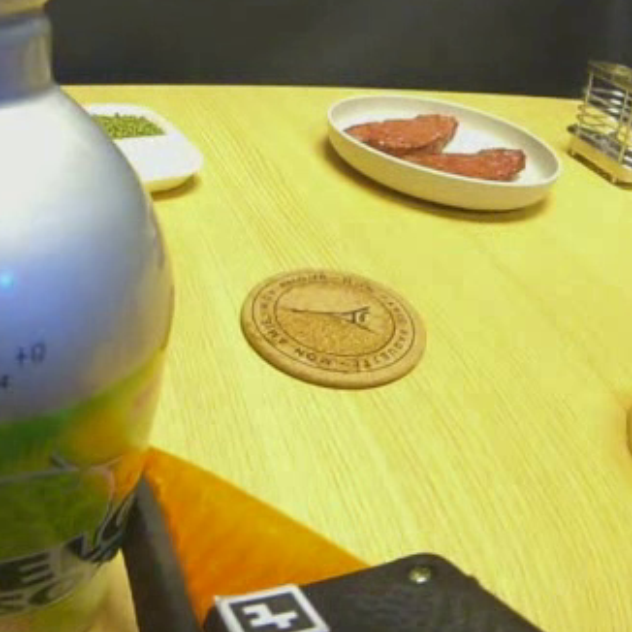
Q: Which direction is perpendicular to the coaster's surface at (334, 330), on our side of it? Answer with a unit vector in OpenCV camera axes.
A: (0.24, -0.75, -0.62)
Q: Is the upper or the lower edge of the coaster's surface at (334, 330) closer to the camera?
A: lower
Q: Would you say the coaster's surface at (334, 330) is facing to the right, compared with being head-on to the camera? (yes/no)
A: yes
